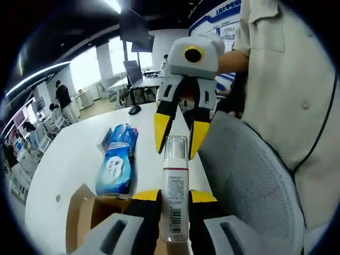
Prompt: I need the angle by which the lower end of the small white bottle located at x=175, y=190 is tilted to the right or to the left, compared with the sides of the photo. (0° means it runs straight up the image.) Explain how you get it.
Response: Ends: lower x=174, y=242; upper x=176, y=136
Result: 1° left

